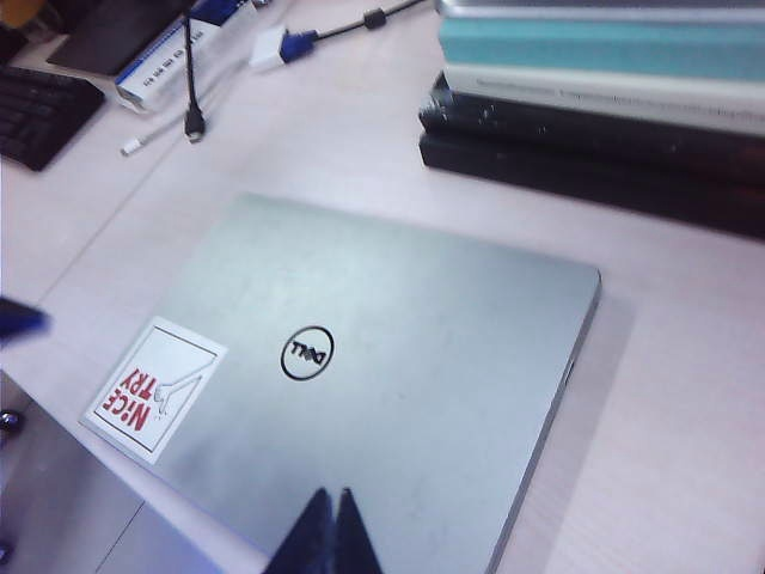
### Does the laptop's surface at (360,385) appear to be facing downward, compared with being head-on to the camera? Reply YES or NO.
NO

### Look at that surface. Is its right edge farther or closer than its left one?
Closer

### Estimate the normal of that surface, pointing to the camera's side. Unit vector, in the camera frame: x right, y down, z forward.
[-0.35, -0.52, -0.78]

